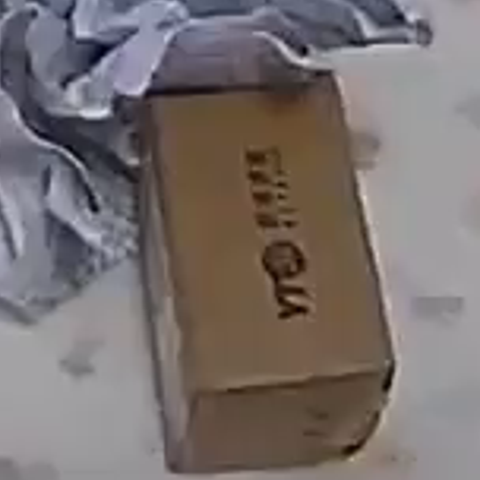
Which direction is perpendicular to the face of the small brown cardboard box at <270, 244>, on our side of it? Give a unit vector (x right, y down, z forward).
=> (0.07, -0.45, -0.89)
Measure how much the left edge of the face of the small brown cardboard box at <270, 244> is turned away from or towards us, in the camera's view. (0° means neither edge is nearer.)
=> 5° towards us
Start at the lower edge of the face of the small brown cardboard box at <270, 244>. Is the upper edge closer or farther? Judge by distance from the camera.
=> farther
